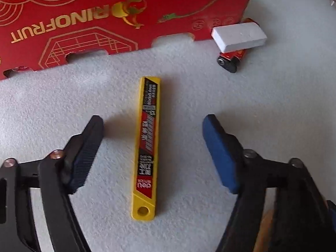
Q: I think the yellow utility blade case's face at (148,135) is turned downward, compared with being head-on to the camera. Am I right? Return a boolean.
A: false
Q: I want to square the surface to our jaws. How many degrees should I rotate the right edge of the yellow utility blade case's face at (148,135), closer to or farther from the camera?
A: turn it 1° closer to the camera
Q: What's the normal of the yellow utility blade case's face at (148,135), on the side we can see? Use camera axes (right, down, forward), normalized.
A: (0.11, -0.25, -0.96)
